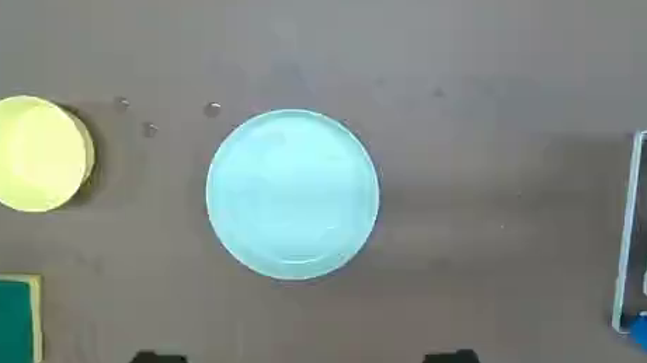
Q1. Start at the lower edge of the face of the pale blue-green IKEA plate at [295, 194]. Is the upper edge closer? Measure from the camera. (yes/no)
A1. Yes

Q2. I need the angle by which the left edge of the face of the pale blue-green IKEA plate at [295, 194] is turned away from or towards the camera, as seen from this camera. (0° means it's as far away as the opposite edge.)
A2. Away from the camera by 7°

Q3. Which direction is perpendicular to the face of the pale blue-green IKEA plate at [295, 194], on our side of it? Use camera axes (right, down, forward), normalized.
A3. [-0.06, 0.13, -0.99]

